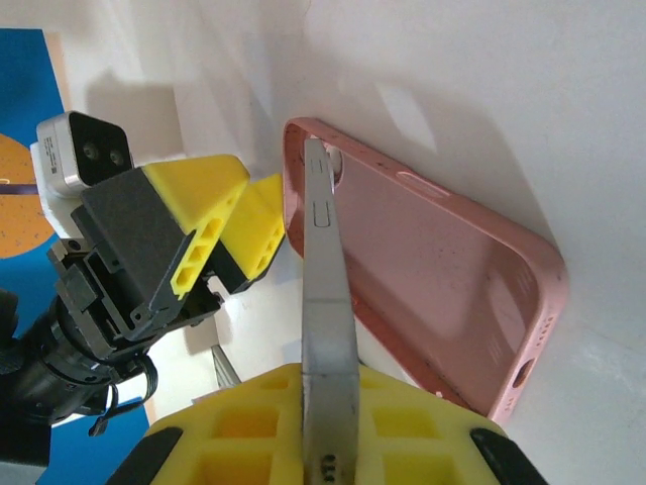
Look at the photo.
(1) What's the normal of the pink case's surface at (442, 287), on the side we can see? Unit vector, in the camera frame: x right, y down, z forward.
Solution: (-0.87, 0.21, -0.44)
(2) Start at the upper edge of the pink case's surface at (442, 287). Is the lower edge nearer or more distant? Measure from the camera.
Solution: more distant
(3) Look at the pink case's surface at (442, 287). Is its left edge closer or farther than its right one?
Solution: farther
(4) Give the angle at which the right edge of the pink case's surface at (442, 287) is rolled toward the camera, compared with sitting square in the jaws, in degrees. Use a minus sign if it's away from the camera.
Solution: 60
